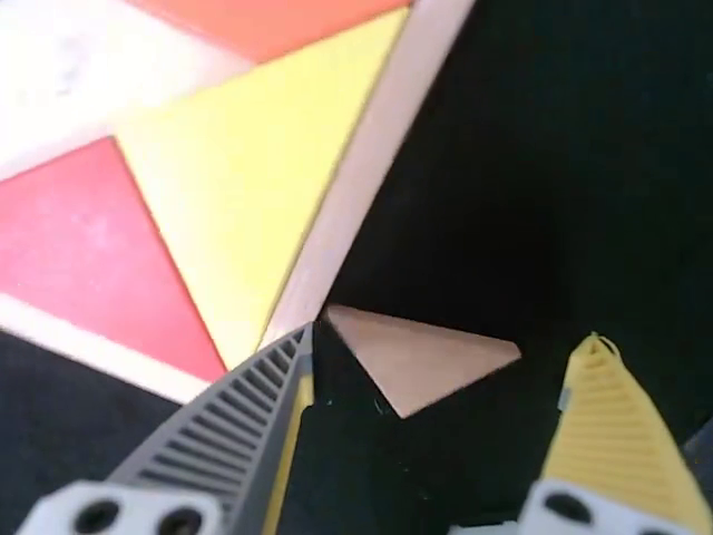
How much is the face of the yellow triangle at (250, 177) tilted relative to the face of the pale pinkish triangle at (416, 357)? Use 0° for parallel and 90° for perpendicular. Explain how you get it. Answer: Normal (right, down, forward): x=-0.05, y=0.31, z=-0.95
Other normal: x=-0.05, y=0.32, z=-0.95
Result: 0°.
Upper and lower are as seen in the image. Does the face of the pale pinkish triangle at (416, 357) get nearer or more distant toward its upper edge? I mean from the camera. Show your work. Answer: Normal (right, down, forward): x=-0.05, y=0.32, z=-0.95
Result: Nearer.
